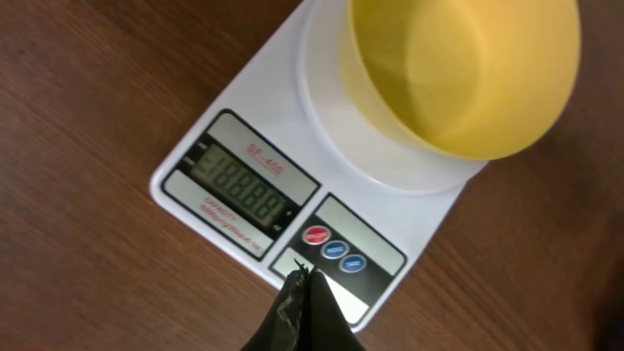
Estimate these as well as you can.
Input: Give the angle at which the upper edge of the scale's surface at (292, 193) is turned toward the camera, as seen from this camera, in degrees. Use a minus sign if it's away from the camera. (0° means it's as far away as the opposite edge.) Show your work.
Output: Normal (right, down, forward): x=0.21, y=0.07, z=-0.98
Result: 7
